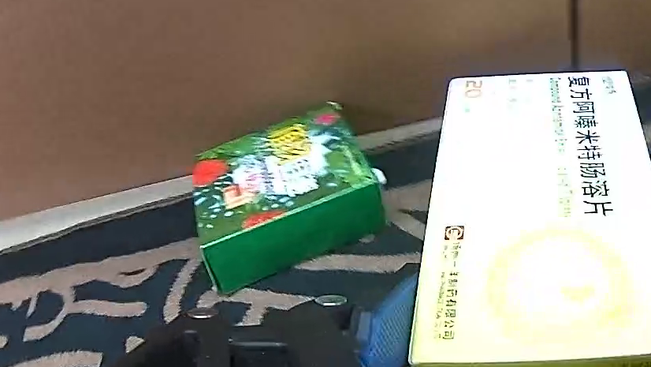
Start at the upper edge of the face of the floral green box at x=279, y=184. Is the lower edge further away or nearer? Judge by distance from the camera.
nearer
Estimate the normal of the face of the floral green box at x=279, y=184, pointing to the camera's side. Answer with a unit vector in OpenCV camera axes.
x=-0.27, y=-0.76, z=-0.60
